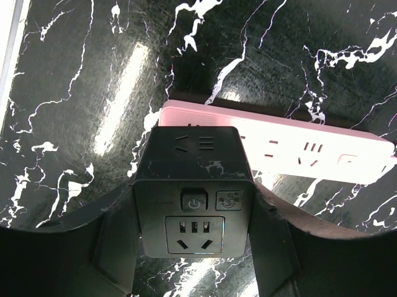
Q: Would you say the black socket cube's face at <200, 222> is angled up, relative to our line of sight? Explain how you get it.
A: Normal (right, down, forward): [0.00, 0.42, -0.91]
Result: Nope
